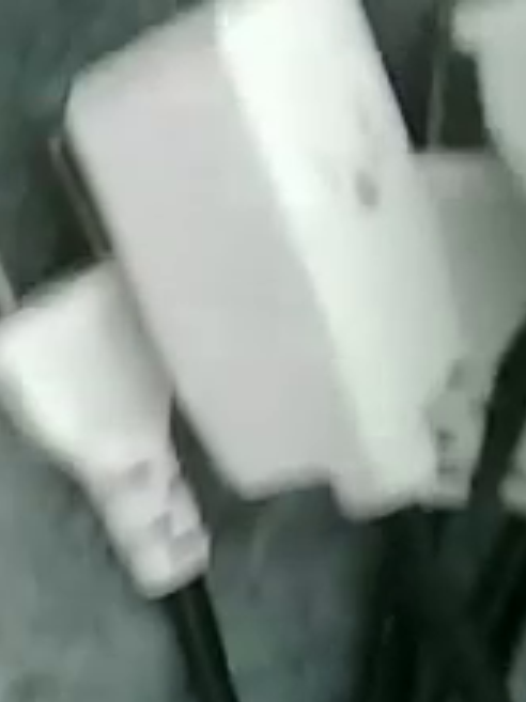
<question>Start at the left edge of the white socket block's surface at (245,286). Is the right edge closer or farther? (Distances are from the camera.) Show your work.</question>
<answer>Normal (right, down, forward): x=-0.21, y=0.34, z=-0.92
Result: Closer</answer>
